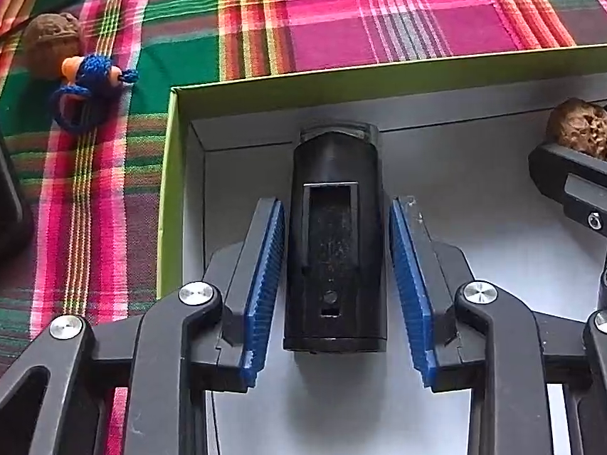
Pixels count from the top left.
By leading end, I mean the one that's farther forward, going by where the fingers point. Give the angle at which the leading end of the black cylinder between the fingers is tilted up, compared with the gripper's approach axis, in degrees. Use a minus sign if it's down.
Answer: 42
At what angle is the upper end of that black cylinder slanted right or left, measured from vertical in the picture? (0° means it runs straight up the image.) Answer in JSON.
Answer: {"direction": "right", "degrees": 2}
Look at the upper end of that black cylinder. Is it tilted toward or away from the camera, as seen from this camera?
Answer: away
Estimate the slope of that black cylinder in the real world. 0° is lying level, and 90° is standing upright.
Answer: 4 degrees
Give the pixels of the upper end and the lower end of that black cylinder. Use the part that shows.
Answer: (x=344, y=122) and (x=335, y=354)
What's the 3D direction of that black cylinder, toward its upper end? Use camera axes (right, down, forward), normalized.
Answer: (0.07, -0.96, 0.27)
